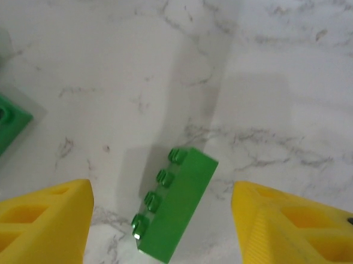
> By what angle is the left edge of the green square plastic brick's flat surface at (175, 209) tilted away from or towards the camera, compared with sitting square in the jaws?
11 degrees towards
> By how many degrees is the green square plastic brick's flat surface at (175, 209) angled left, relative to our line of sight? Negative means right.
-14
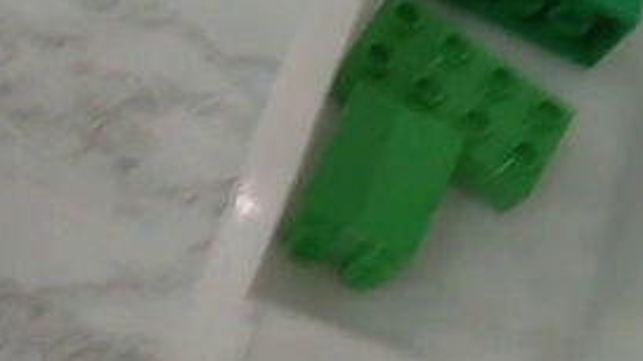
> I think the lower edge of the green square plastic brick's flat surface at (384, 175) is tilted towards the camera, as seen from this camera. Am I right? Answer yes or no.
Yes
